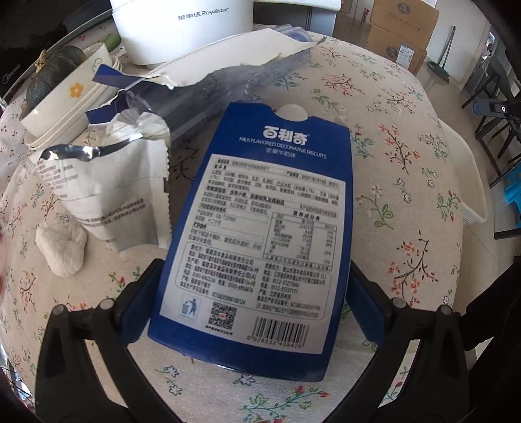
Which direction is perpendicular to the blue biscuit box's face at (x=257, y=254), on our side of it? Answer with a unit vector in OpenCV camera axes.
x=0.04, y=-0.39, z=-0.92
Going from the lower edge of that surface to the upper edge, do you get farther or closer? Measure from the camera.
farther
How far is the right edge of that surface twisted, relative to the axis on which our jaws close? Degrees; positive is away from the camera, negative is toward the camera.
-1
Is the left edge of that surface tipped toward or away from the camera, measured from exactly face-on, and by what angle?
toward by 1 degree
